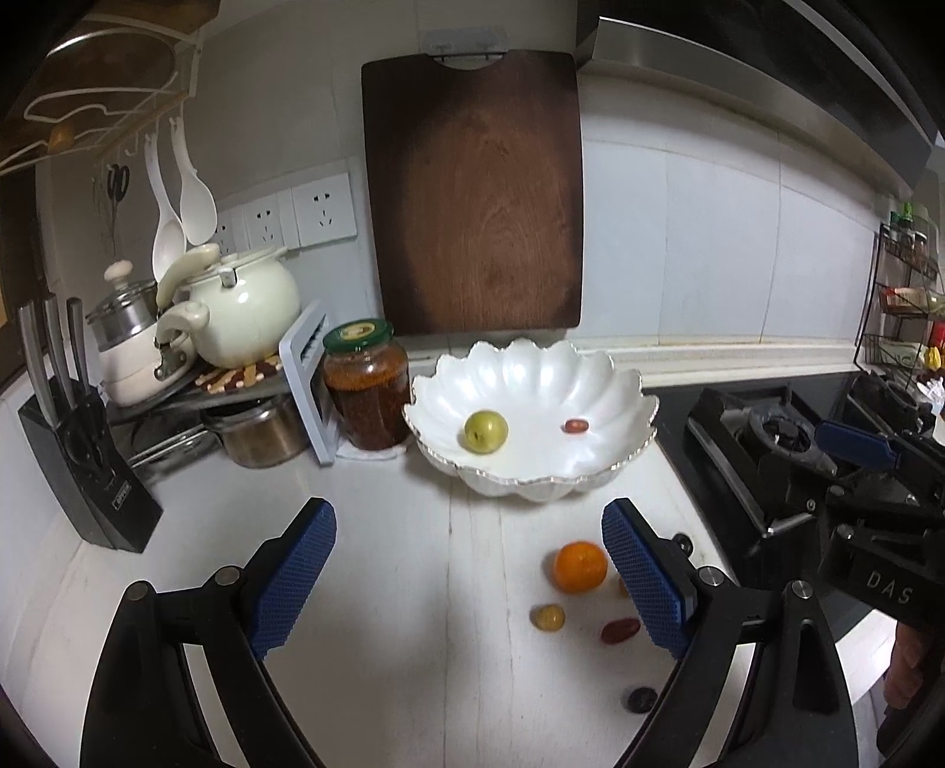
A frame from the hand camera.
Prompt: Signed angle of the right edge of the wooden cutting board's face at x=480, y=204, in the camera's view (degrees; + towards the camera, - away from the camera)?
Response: -2

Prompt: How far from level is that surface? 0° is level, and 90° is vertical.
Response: 89°

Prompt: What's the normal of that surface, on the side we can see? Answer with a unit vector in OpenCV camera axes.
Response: (0.02, 0.49, -0.87)

